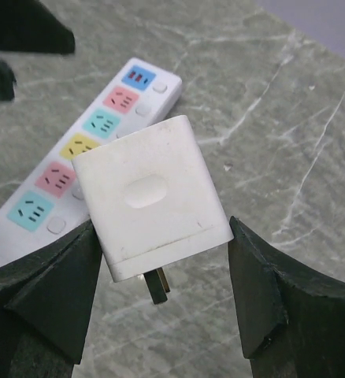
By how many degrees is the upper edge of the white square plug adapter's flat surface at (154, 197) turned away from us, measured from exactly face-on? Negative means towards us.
3
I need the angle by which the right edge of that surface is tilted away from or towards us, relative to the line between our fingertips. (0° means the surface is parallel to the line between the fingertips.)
Towards by 3°.
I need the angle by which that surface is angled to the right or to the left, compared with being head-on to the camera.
Left by 7°.
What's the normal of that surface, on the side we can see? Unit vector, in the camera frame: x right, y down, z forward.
(-0.07, -0.09, -0.99)
